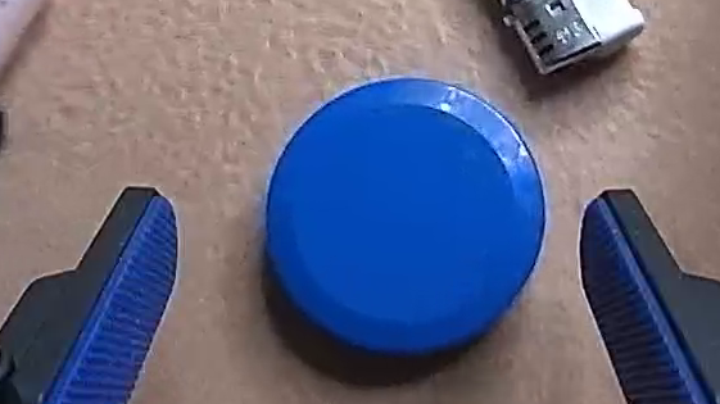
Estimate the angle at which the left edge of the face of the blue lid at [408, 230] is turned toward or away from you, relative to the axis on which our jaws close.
7 degrees away.
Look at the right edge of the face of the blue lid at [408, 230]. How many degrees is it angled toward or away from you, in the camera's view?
4 degrees toward.
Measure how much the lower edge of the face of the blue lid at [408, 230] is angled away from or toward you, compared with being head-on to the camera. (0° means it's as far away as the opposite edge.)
2 degrees toward.
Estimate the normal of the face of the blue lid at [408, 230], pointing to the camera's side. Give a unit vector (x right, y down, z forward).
[-0.13, -0.06, -0.99]
